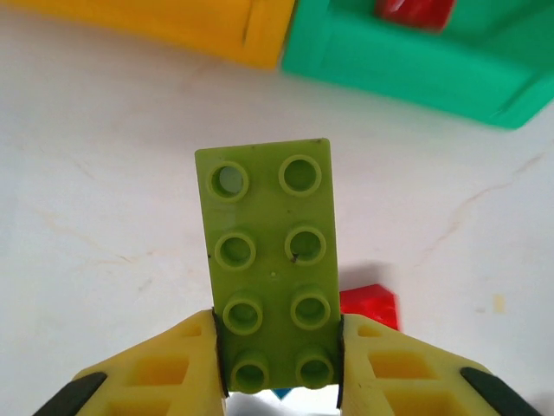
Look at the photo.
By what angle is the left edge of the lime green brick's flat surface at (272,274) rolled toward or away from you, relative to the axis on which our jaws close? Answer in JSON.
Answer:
{"direction": "none", "degrees": 0}
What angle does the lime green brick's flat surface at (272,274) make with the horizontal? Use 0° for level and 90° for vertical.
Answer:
10 degrees
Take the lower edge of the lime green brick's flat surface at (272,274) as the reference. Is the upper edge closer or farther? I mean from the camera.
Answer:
Closer
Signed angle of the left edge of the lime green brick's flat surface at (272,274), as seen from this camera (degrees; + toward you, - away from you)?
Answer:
-2
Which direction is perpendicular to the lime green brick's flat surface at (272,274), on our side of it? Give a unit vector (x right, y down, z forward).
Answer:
(-0.02, 0.13, -0.99)
